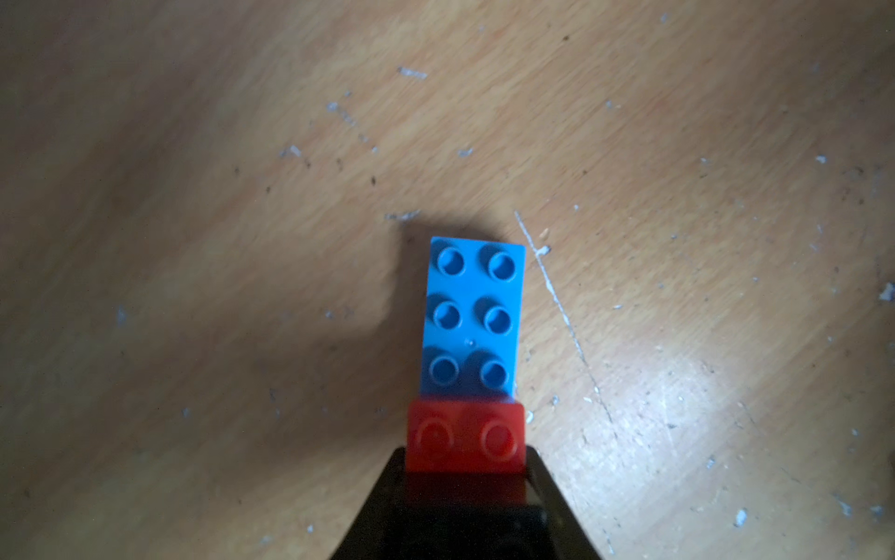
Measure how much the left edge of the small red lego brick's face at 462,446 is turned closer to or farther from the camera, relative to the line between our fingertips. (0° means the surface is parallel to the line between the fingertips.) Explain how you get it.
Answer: Normal (right, down, forward): (-0.01, -0.10, -0.99)
Line between the fingertips: (1.00, 0.00, -0.03)
Result: closer to the camera by 1 degree
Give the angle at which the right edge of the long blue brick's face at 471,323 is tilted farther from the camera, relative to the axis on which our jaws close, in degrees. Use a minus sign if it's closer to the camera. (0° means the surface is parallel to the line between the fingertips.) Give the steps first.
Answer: Normal (right, down, forward): (-0.04, -0.07, -1.00)
Line between the fingertips: (1.00, 0.00, -0.03)
Result: -1
